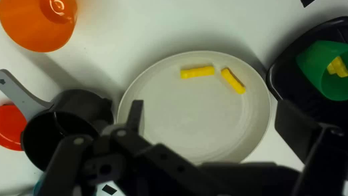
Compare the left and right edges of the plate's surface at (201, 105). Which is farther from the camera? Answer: Right.
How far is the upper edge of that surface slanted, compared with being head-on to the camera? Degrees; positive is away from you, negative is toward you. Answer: -33
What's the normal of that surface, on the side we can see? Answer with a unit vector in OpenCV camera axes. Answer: (0.10, 0.51, -0.86)
